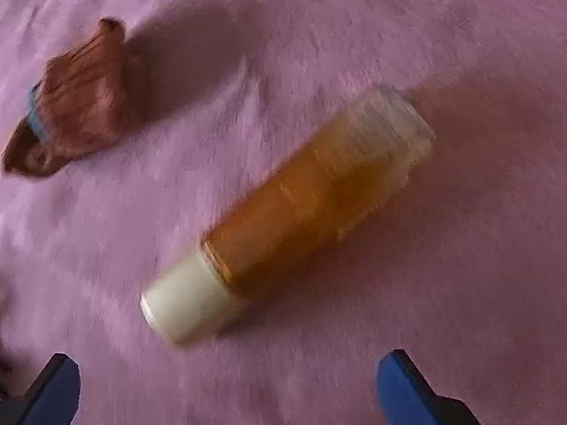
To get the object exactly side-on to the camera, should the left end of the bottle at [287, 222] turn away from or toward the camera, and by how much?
Turn it toward the camera by 13°
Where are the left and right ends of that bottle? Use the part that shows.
[155, 333] and [417, 109]
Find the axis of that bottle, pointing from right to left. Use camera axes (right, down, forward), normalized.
[-0.75, 0.64, 0.19]
